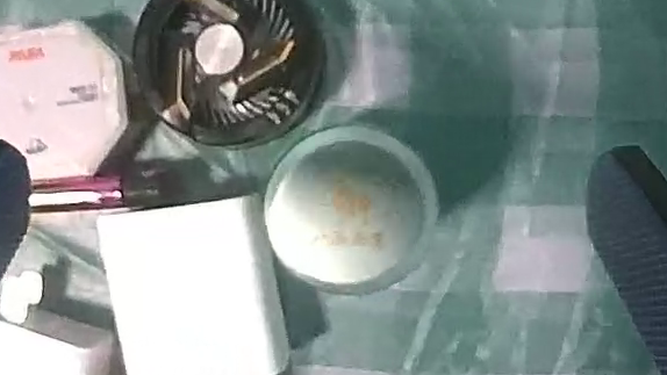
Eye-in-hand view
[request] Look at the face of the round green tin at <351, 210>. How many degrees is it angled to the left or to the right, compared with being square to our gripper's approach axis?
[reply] 6 deg left
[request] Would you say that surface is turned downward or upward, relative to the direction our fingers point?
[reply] up
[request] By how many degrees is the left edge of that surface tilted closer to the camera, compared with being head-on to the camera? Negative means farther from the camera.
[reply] -1
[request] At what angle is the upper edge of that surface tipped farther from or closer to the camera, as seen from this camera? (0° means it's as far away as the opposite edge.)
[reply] 8 deg closer
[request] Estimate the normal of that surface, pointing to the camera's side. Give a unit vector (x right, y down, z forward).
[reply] (-0.05, 0.10, -0.99)
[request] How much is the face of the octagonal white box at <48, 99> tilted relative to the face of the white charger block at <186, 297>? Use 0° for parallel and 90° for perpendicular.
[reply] 2 deg
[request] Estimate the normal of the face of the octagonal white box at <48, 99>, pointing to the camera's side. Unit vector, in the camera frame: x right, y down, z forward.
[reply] (-0.06, 0.06, -1.00)
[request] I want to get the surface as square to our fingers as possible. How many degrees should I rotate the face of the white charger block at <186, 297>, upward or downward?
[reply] turn it 29 deg down
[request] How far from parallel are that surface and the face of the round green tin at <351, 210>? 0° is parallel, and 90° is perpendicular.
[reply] 2 deg
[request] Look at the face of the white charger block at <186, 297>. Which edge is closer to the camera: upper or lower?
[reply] upper
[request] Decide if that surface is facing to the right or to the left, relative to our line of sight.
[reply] left
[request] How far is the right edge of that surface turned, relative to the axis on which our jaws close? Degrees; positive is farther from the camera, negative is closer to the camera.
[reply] -7
